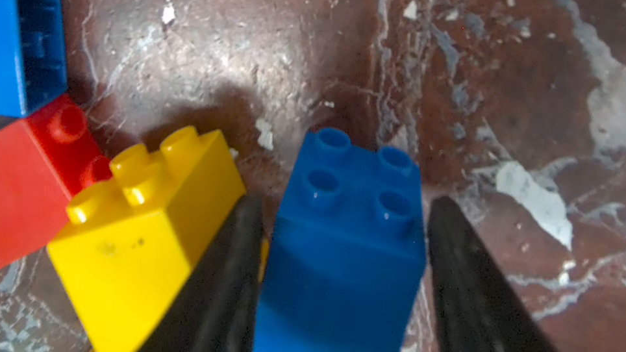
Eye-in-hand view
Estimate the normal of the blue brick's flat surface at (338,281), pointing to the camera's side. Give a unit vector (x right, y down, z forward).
(-0.13, 0.48, -0.87)
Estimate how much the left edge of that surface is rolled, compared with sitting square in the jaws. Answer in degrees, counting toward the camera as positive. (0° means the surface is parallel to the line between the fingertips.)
-5
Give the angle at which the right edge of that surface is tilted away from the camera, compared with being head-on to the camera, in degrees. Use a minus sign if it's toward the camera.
-6
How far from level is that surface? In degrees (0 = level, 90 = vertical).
6°
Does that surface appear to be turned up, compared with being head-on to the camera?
No
